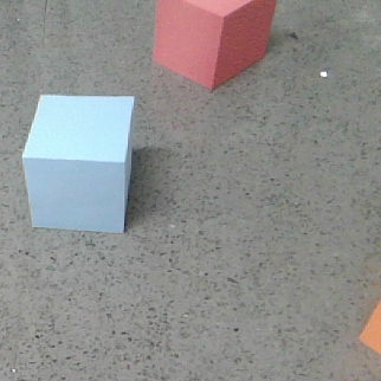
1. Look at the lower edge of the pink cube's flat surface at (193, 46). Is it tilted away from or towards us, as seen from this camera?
Away.
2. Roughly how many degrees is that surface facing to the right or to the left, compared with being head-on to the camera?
44 deg left.
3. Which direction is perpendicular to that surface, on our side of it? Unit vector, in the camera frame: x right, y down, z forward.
[-0.67, 0.47, -0.58]
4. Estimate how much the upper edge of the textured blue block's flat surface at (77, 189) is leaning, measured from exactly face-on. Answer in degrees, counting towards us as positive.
44
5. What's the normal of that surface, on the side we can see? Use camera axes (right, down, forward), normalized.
[-0.02, 0.69, -0.72]
